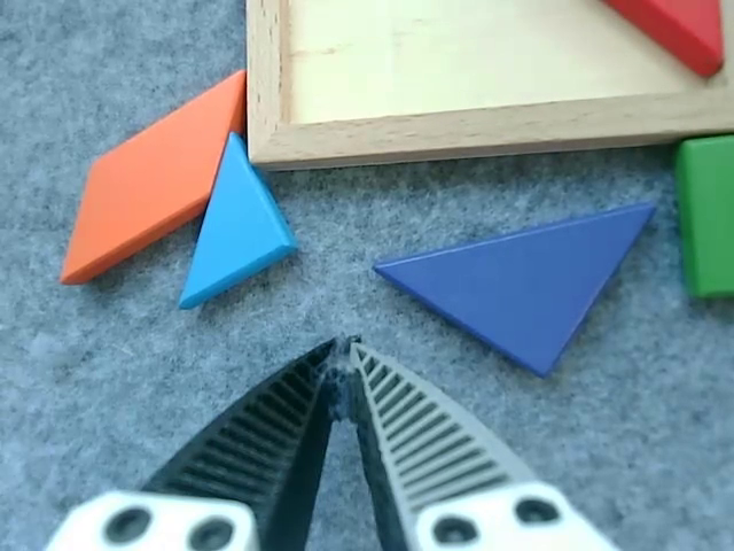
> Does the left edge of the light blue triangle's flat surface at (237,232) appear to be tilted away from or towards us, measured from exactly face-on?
Away.
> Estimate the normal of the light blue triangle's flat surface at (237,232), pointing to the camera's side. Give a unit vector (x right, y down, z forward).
(-0.17, -0.07, -0.98)
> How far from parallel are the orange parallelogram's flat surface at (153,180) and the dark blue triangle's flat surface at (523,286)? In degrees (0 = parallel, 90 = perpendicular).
0 degrees.
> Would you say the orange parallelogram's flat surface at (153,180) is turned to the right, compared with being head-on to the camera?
No.
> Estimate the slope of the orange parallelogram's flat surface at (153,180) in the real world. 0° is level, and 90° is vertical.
2 degrees.
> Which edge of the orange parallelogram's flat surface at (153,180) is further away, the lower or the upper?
Upper.
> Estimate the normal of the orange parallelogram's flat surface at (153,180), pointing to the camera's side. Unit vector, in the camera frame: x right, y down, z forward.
(-0.18, -0.07, -0.98)
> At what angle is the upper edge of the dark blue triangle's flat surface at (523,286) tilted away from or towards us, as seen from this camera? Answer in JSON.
{"direction": "away", "degrees": 3}
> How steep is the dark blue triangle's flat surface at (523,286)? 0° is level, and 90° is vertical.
2 degrees.
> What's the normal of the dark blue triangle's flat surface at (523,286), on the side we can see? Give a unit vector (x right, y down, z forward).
(-0.17, -0.07, -0.98)
